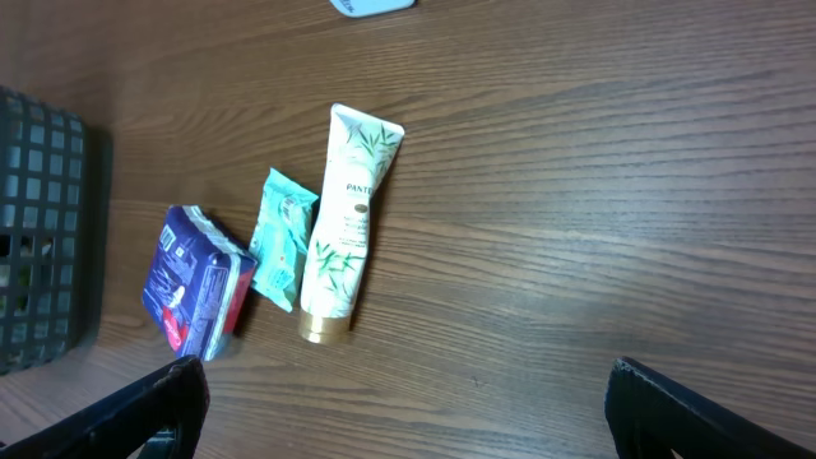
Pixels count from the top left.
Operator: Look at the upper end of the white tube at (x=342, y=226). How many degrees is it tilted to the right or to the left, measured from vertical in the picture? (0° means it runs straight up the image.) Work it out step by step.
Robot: Ends: upper (x=365, y=110); lower (x=320, y=343)
Result: right by 11°
